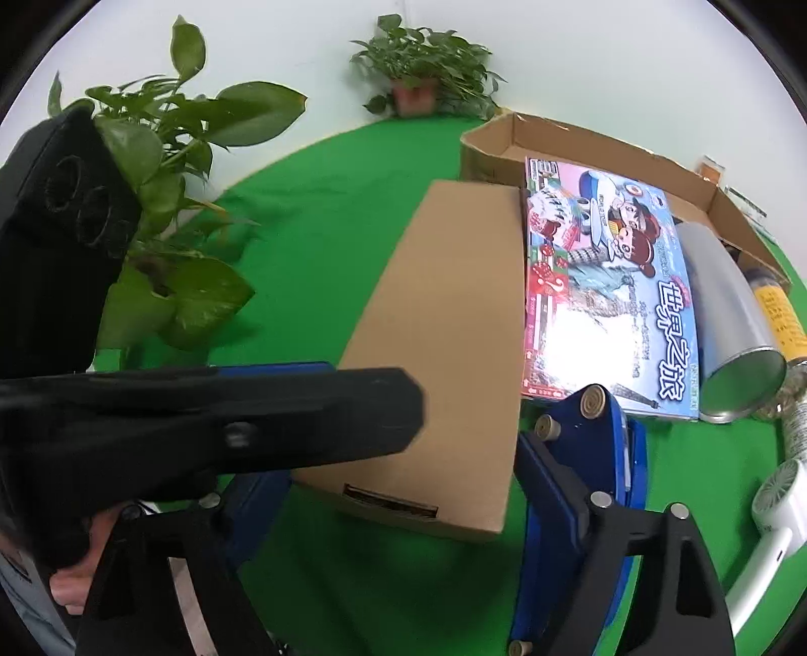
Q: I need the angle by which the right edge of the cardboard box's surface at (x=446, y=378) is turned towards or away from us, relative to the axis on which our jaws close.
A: towards us by 5°
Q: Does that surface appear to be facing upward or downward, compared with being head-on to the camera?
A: upward
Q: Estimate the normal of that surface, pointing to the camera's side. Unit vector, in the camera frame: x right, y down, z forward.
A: [-0.09, -0.66, -0.75]
